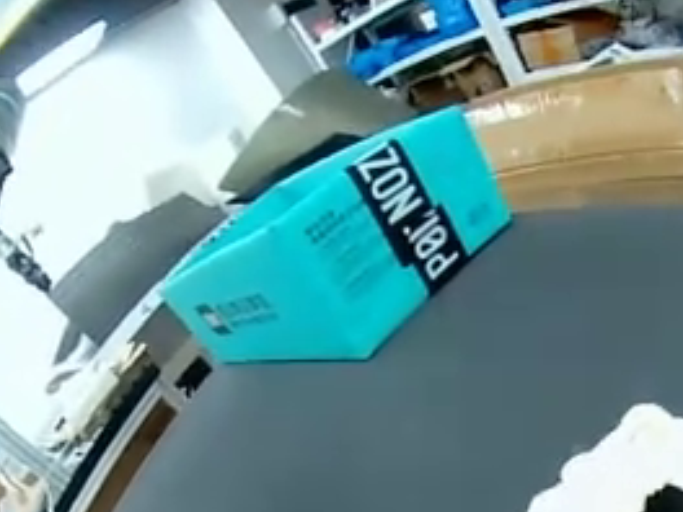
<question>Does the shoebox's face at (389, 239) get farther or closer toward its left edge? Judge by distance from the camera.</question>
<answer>closer</answer>
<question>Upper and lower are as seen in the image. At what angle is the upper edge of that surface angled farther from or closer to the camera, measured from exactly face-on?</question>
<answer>farther from the camera by 6°</answer>
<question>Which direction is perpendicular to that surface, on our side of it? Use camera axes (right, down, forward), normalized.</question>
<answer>(0.54, -0.08, -0.84)</answer>
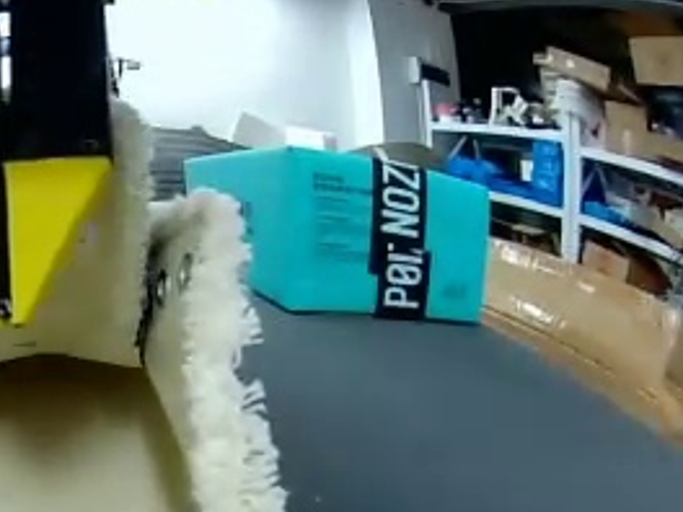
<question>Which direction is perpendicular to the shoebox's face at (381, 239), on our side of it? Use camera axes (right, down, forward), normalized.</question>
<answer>(0.48, 0.17, -0.86)</answer>
